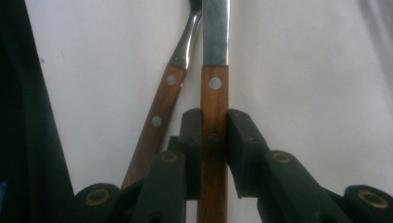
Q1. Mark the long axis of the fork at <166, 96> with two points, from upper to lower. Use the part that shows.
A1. <202, 1> and <131, 190>

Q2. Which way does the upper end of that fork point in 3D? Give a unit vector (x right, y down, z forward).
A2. (0.33, -0.94, 0.12)

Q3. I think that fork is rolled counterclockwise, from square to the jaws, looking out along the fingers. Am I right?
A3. no

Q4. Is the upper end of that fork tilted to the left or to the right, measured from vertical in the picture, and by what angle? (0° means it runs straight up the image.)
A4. to the right by 21 degrees

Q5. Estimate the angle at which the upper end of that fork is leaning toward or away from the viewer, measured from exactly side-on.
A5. away from the viewer by 10 degrees

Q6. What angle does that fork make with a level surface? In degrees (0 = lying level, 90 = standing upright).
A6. 2 degrees

